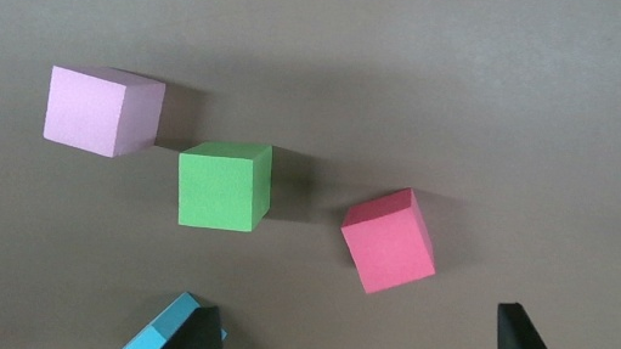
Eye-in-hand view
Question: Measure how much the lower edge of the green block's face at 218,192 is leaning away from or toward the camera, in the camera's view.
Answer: 15 degrees away from the camera.

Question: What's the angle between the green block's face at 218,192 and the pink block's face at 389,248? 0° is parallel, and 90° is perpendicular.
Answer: 1 degree.

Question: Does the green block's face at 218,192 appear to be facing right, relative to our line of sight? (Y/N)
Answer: N

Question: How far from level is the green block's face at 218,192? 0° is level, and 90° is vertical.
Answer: 1 degree.

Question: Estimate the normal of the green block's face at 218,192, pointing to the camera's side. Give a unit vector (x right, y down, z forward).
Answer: x=-0.23, y=0.21, z=-0.95

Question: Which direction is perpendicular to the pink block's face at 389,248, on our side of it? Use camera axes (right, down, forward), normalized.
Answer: x=-0.24, y=0.20, z=-0.95

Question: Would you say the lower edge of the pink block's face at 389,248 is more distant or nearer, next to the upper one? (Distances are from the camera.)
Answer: More distant.

